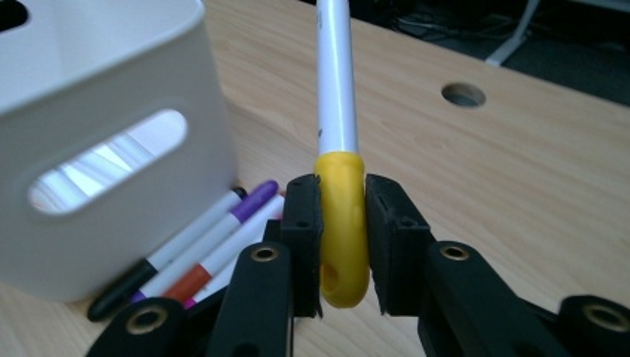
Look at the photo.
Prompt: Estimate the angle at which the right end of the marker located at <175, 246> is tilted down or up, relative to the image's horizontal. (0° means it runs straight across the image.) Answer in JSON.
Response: {"direction": "up", "degrees": 40}

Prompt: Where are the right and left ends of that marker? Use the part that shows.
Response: <243, 189> and <88, 317>

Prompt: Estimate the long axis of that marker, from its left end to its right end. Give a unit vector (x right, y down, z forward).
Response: x=0.63, y=-0.59, z=0.50

